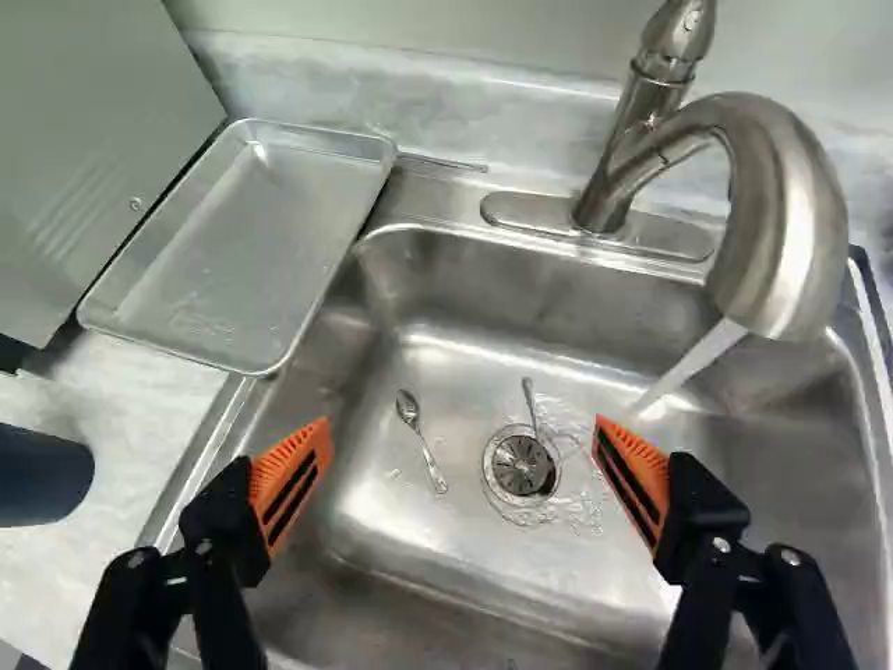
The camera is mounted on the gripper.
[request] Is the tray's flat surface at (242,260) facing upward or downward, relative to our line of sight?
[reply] Up
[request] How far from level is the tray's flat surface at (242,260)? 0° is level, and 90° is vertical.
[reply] 1°
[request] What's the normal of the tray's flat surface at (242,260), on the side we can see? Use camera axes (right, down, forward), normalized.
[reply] x=-0.04, y=-0.44, z=-0.90
